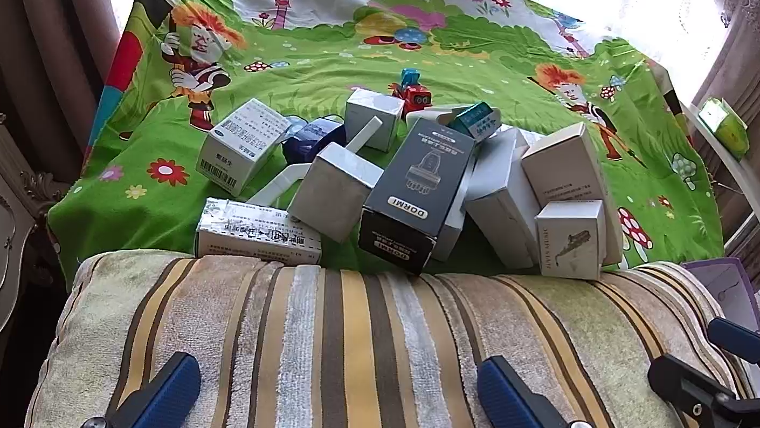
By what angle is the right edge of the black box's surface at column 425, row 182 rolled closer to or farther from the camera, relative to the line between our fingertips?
0 degrees.
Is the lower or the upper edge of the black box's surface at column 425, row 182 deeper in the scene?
Upper.
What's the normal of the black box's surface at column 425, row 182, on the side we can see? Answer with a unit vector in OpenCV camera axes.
(0.12, -0.58, -0.81)
